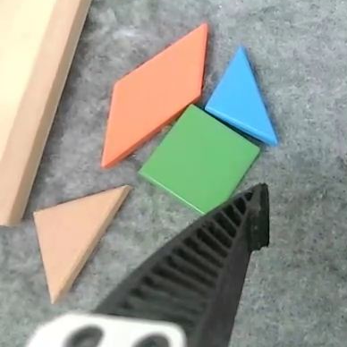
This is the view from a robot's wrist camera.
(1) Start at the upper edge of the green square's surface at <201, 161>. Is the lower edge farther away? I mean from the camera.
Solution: Nope.
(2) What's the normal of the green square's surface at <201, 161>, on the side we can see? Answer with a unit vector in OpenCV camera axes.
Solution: (-0.14, -0.14, -0.98)
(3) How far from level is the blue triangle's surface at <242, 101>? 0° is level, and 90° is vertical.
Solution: 1 degree.
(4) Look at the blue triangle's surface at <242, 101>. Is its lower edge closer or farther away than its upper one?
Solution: Closer.
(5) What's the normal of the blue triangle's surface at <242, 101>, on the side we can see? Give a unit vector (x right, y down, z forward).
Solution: (-0.15, -0.15, -0.98)
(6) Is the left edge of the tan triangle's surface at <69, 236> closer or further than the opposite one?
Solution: Further.
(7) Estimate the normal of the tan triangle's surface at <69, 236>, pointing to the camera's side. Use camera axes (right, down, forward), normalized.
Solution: (-0.14, -0.13, -0.98)
